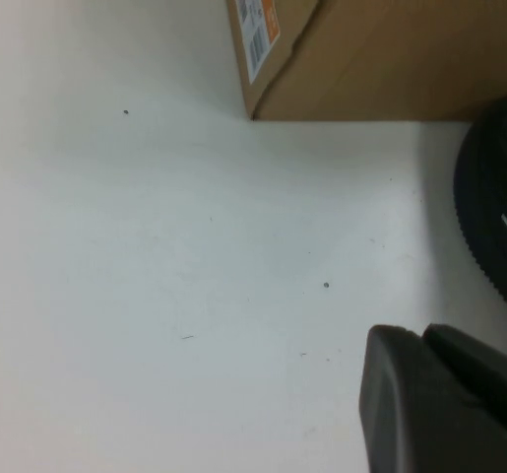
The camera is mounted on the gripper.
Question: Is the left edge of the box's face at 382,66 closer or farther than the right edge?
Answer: Closer.

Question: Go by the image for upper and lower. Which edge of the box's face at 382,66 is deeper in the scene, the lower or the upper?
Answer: The lower edge.

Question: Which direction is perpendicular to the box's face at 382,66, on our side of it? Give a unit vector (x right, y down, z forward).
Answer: (0.14, 0.96, -0.24)

